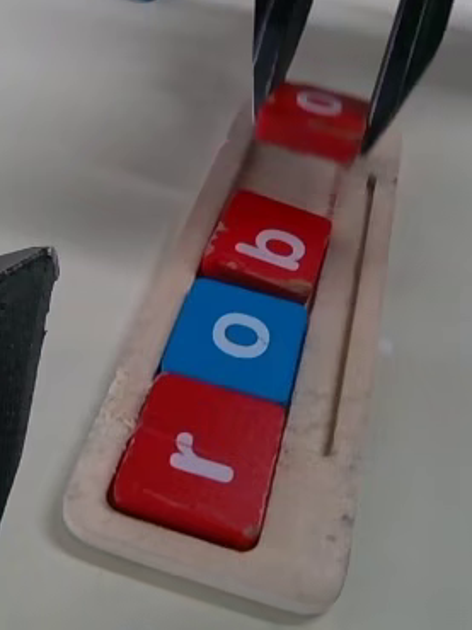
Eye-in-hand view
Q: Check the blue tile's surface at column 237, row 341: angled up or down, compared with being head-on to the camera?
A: Up.
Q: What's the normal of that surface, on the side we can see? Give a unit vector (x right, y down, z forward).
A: x=0.15, y=-0.63, z=-0.76
